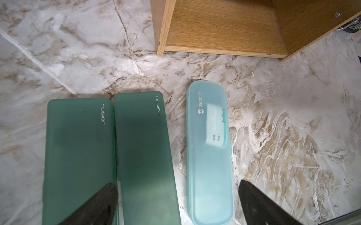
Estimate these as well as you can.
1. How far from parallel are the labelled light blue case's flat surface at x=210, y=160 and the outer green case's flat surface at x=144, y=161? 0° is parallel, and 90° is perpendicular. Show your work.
Normal (right, down, forward): (0.29, -0.21, -0.93)
Other normal: (0.30, -0.23, -0.92)
Result: 1 deg
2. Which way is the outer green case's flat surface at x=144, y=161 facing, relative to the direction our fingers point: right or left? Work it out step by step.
Normal (right, down, forward): (0.30, -0.23, -0.92)
Fingers: (-0.01, -0.42, 0.91)
Result: right
